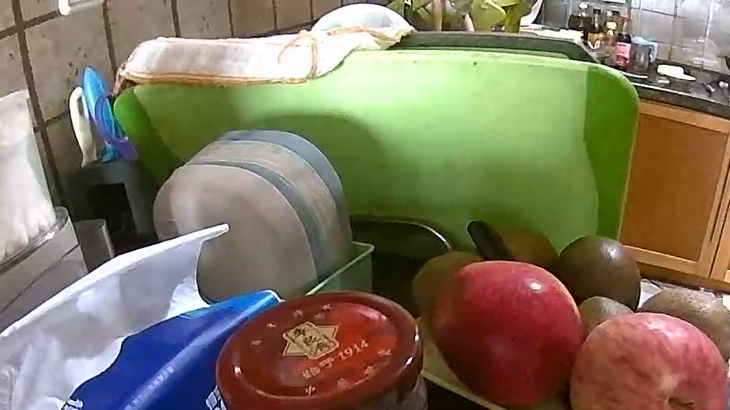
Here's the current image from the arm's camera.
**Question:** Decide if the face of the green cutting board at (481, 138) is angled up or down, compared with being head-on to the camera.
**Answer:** down

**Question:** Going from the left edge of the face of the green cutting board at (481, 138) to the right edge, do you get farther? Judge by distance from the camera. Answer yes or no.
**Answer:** no

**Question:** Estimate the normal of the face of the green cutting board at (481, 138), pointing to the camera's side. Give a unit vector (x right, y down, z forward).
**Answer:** x=-0.33, y=0.64, z=-0.70

